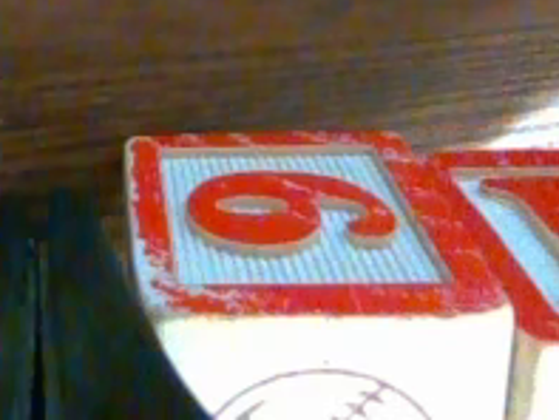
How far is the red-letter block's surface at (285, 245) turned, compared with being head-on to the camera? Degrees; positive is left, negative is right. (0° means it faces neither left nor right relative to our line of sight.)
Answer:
-10
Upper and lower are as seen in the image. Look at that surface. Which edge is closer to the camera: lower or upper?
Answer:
lower
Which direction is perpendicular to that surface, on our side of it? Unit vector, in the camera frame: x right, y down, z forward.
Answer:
(0.10, -0.79, -0.60)
